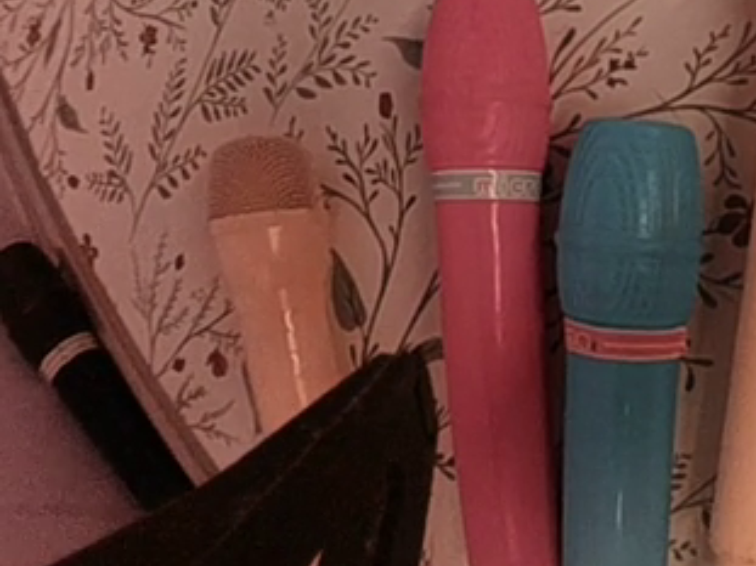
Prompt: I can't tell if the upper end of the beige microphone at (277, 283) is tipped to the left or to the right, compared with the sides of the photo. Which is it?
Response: left

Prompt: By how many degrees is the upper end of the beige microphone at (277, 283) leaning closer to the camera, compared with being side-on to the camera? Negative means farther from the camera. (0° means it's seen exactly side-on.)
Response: 6

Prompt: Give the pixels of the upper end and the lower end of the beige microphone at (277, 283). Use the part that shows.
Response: (257, 136) and (306, 428)

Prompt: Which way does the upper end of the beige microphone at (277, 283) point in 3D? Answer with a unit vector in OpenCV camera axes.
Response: [-0.15, -0.98, -0.11]

